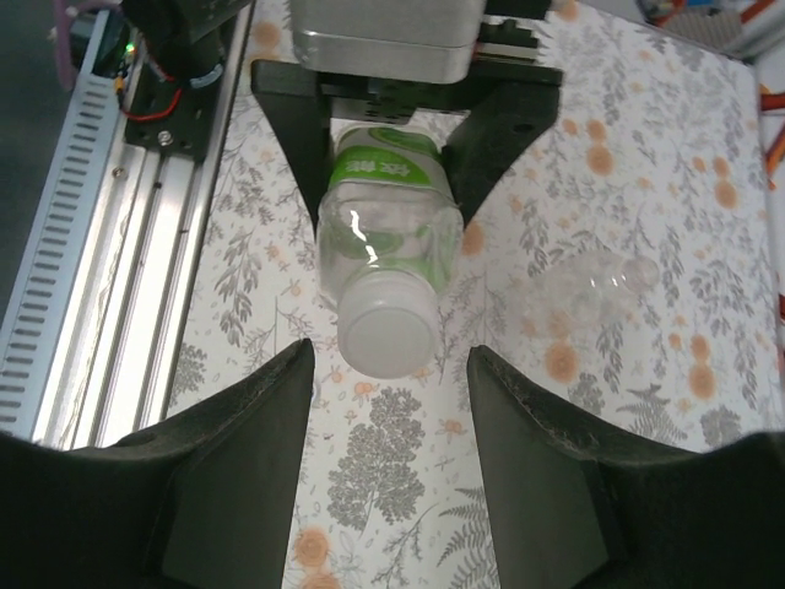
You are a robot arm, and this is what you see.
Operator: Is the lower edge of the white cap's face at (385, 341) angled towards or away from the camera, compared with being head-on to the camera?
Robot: Away
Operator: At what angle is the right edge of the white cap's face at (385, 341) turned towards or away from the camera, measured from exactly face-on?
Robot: Away by 4°
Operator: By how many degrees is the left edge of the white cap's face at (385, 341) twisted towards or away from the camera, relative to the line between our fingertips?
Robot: Towards by 4°
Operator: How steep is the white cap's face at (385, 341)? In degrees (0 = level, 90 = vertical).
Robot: 43°
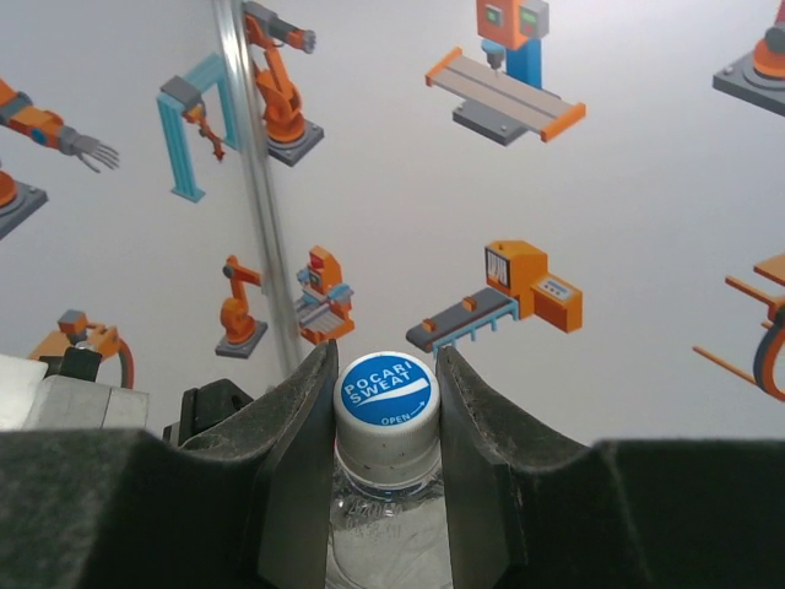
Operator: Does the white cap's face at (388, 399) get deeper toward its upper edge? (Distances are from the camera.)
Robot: Yes
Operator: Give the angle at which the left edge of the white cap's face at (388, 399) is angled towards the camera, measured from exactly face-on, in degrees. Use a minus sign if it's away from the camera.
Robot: -2
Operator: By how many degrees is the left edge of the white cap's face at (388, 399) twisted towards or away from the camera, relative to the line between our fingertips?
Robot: Away by 1°
